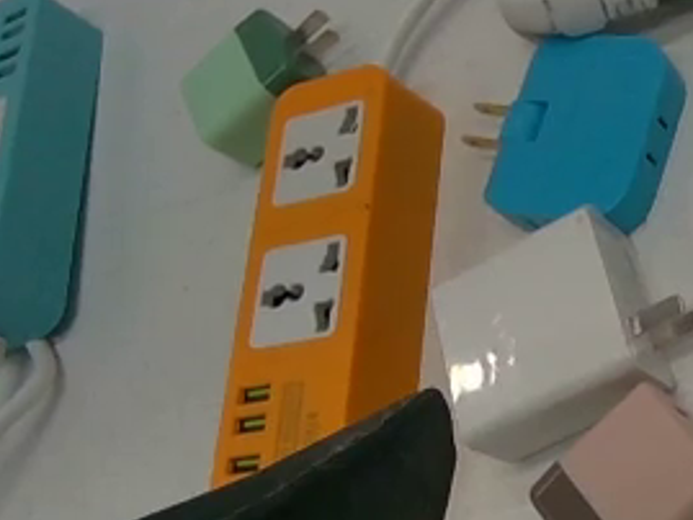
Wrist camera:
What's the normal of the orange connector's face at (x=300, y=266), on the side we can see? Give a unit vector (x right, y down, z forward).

(-0.65, -0.37, -0.66)

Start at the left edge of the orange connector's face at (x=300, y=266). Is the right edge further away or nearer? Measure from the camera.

nearer

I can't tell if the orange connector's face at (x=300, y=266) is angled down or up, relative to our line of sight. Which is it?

up

